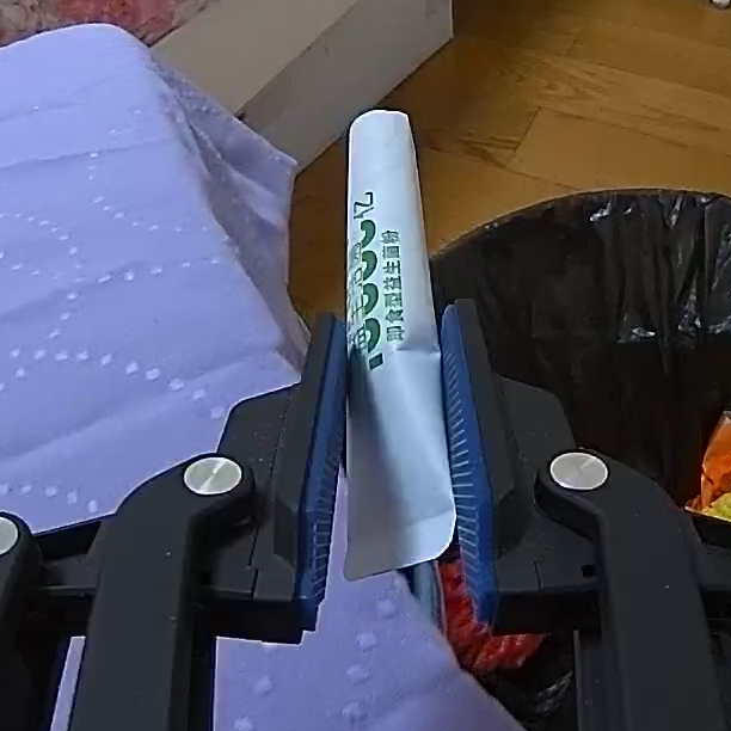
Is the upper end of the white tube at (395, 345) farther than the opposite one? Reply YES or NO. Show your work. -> Ends: upper (385, 111); lower (405, 577)
Axis, lower to upper (right, down, forward): x=-0.01, y=-0.89, z=0.46
Result: YES
